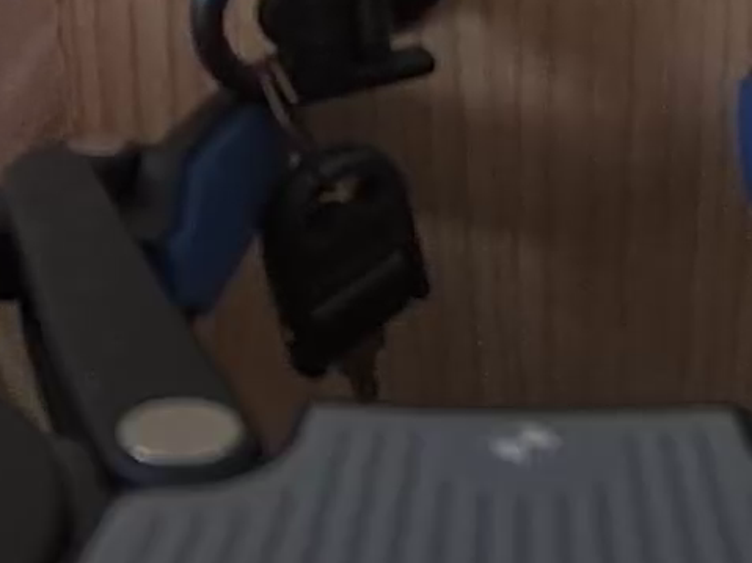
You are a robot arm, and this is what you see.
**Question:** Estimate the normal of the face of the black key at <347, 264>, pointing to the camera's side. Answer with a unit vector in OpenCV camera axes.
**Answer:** x=0.60, y=0.29, z=-0.75

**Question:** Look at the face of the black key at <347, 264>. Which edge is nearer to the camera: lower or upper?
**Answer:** Upper

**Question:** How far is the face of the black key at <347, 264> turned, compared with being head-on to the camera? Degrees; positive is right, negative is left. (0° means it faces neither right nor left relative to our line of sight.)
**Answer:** 37

